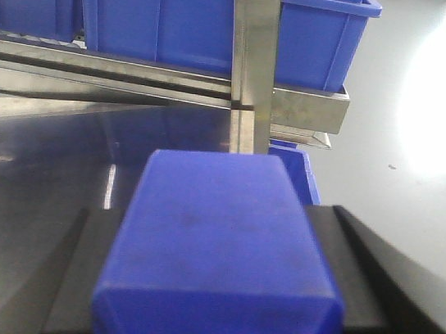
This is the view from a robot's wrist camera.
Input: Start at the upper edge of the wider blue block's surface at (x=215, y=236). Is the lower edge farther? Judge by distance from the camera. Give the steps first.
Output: Normal (right, down, forward): [0.01, -0.87, -0.49]
Result: Nope.
